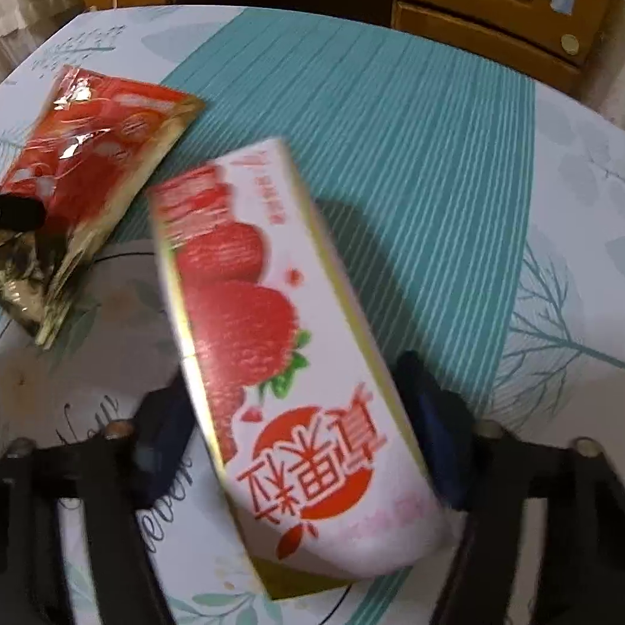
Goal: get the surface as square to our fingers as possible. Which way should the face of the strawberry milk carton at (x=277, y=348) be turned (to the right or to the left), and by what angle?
turn it to the right by 7°
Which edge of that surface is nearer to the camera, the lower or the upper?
the lower edge
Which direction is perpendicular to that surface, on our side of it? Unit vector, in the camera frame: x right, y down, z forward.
(-0.06, -0.27, -0.96)
